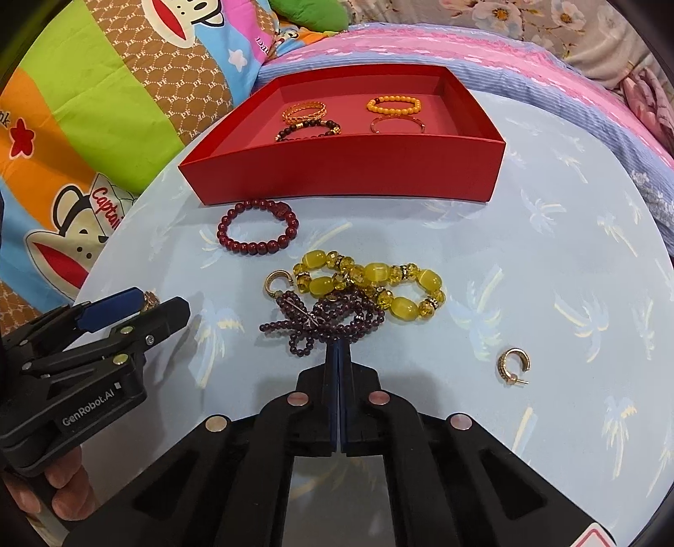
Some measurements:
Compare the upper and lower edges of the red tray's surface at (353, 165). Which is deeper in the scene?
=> lower
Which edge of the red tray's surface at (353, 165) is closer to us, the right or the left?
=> right
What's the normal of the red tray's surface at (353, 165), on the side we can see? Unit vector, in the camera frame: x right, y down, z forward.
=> x=-0.16, y=0.86, z=-0.48
